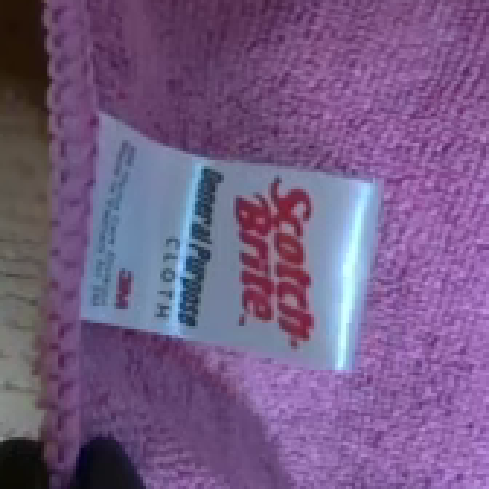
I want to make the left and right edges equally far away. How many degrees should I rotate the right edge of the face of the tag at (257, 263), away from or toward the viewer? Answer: Turn it toward the viewer by 25 degrees
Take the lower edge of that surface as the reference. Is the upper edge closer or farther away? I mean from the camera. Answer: Closer
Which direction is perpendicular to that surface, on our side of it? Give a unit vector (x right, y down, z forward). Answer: (0.40, 0.22, -0.89)
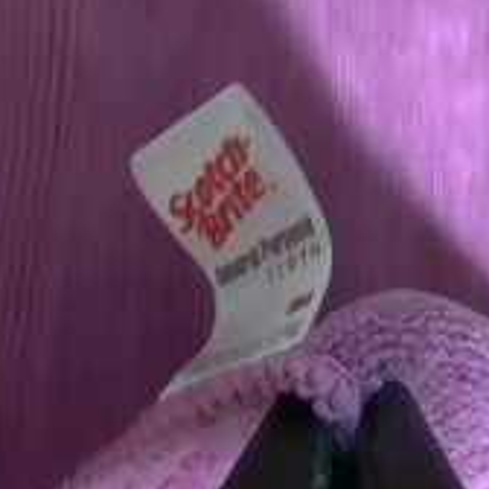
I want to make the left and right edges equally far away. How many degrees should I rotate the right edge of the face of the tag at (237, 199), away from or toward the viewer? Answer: Turn it toward the viewer by 32 degrees
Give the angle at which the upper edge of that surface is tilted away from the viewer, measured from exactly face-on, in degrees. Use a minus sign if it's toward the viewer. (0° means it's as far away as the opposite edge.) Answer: 0
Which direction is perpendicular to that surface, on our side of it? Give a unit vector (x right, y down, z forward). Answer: (0.54, 0.04, -0.84)
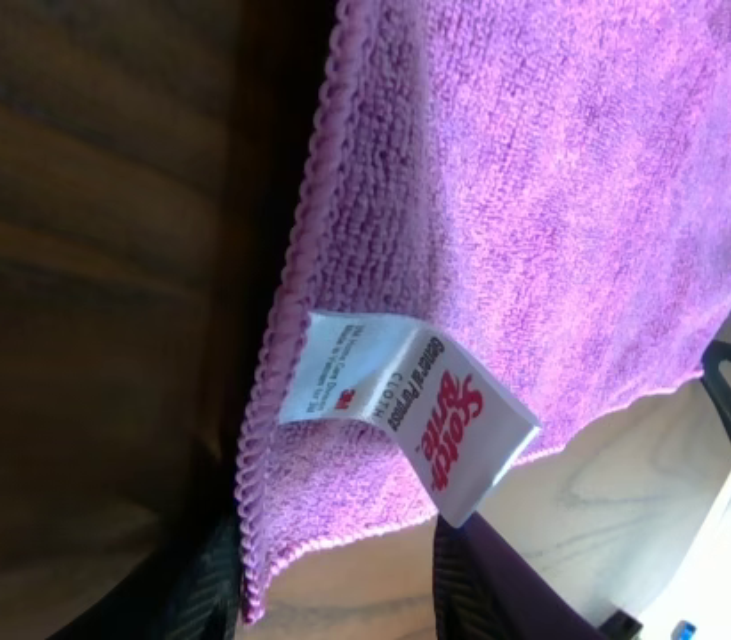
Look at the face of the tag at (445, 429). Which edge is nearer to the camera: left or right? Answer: The right edge
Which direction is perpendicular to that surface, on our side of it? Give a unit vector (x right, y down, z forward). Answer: (-0.78, -0.20, -0.60)
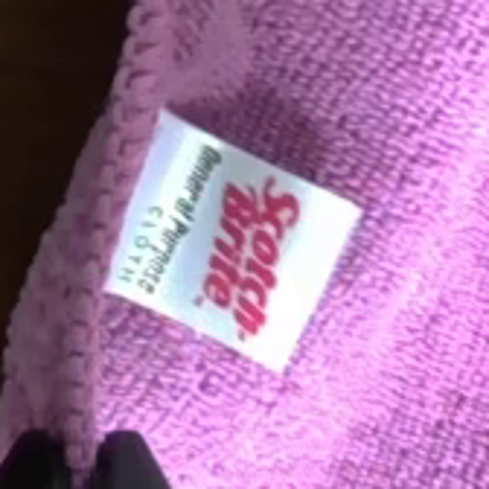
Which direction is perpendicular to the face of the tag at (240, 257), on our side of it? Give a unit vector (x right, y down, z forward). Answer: (0.52, 0.24, -0.82)
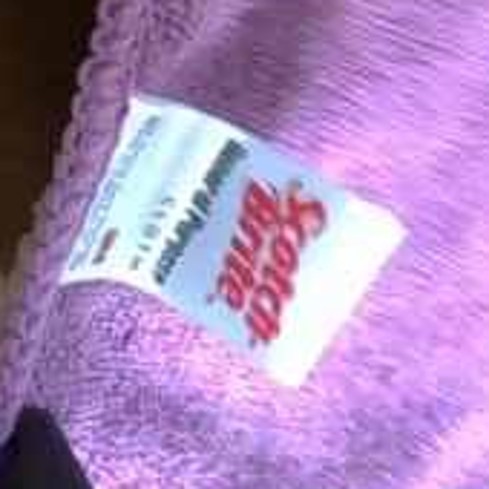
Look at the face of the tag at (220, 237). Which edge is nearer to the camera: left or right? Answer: The left edge
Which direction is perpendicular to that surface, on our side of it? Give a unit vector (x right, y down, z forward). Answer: (0.32, 0.43, -0.84)
